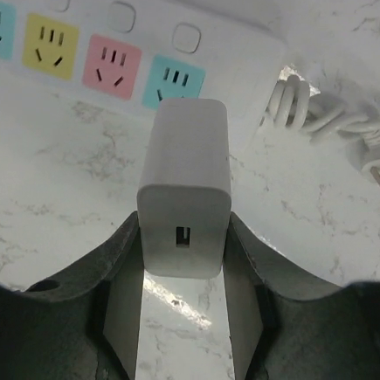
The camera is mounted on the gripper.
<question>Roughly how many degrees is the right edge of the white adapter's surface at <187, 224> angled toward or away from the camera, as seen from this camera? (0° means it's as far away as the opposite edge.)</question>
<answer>5 degrees toward.</answer>
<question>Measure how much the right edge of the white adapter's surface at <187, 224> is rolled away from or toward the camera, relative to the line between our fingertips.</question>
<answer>4 degrees toward.</answer>
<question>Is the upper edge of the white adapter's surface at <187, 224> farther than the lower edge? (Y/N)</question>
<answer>N</answer>
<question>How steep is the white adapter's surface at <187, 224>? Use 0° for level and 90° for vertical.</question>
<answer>13 degrees.</answer>
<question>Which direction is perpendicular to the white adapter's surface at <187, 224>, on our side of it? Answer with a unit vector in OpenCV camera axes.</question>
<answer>x=-0.06, y=0.60, z=-0.80</answer>
